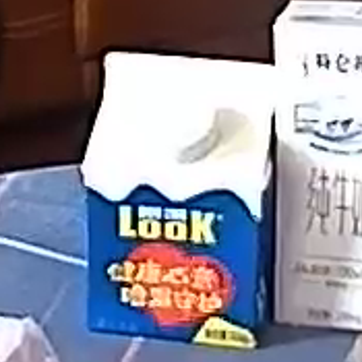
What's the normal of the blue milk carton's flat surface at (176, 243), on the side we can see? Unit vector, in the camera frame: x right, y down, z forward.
[-0.17, 0.38, -0.91]

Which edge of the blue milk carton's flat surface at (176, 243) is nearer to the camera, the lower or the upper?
the upper edge

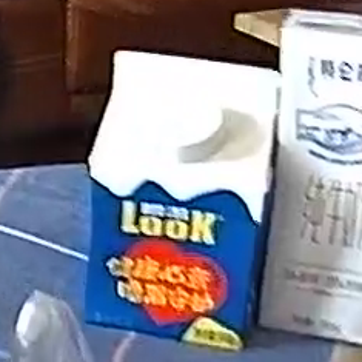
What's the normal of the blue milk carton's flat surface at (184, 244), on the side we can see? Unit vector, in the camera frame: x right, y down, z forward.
[-0.16, 0.36, -0.92]

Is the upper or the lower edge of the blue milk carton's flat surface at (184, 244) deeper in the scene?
the lower edge

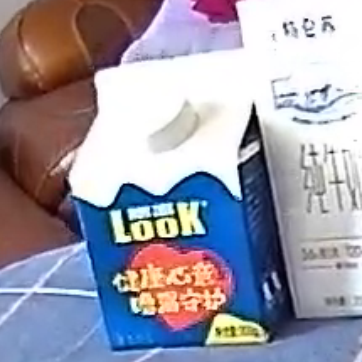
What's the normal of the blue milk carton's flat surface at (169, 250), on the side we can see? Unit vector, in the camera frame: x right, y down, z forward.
[-0.38, 0.26, -0.89]

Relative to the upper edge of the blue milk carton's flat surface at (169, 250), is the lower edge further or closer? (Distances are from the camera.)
further

